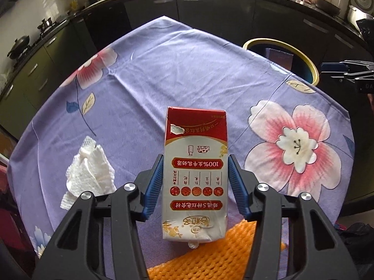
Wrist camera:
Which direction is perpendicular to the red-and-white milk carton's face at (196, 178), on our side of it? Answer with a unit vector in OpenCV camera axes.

[0.01, -0.22, -0.98]

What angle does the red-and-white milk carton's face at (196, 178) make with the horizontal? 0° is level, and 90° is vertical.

14°.

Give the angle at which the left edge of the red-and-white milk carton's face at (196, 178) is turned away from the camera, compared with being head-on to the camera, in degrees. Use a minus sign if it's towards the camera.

-4

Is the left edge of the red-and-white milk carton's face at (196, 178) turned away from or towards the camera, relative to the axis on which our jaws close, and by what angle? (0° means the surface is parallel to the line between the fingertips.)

Towards the camera by 3°.

